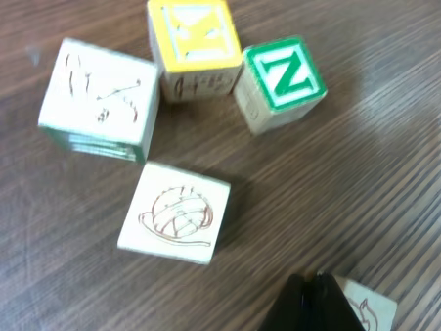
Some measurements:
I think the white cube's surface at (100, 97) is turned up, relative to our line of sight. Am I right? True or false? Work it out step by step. Normal (right, down, forward): x=0.15, y=-0.21, z=-0.97
Result: true
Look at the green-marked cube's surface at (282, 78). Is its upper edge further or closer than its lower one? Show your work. Normal (right, down, forward): x=0.15, y=-0.21, z=-0.97
Result: further
